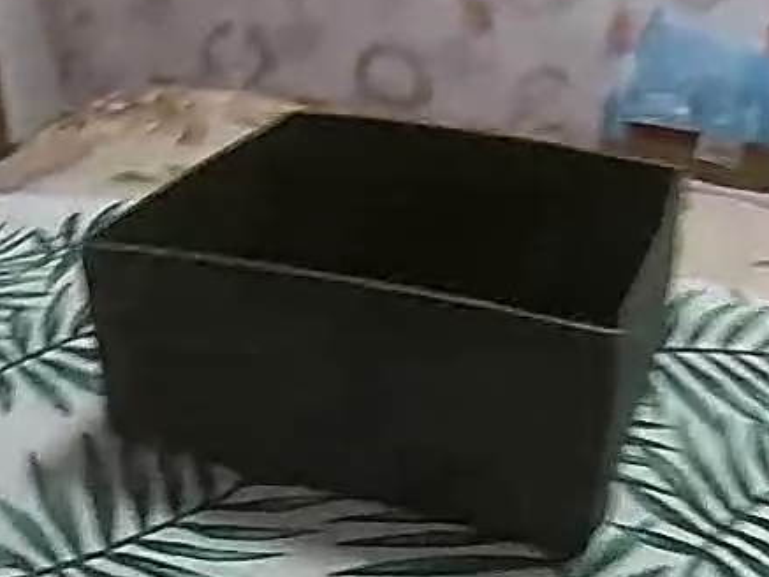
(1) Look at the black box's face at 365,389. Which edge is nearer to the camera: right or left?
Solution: Right.
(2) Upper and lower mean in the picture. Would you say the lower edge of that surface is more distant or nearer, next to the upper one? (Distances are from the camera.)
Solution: More distant.
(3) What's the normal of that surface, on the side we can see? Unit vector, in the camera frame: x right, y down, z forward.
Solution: (-0.33, 0.41, -0.85)
